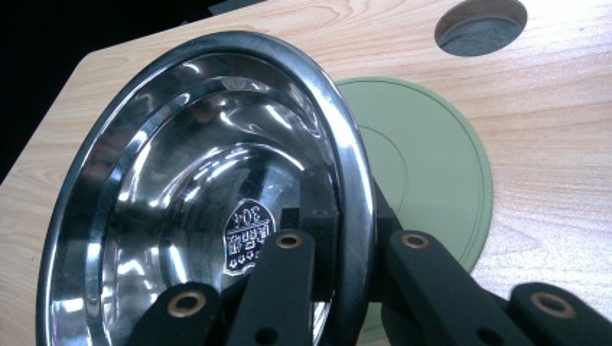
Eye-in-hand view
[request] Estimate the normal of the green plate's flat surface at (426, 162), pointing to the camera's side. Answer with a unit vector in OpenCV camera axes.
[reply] (-0.44, -0.42, -0.80)
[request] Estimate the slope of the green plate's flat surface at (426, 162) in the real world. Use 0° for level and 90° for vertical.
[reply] 0 degrees
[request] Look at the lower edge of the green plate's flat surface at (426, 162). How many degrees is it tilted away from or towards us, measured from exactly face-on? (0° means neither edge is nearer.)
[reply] towards by 27 degrees
